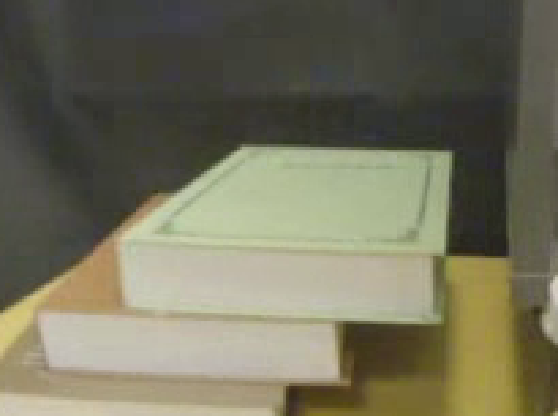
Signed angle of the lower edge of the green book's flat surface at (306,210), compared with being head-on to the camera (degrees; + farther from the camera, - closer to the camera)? -73
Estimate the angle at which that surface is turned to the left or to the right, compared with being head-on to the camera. to the left by 3°
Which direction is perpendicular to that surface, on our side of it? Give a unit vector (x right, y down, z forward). x=-0.02, y=-0.96, z=-0.29
